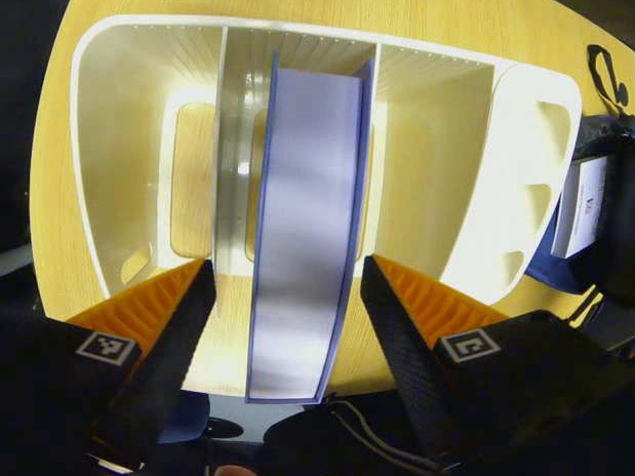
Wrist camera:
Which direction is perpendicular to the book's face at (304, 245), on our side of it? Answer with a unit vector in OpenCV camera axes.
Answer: (0.17, 0.29, -0.94)
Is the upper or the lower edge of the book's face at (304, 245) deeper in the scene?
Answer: The lower edge.
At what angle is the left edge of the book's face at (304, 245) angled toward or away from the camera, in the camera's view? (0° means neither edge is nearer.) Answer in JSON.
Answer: {"direction": "toward", "degrees": 8}
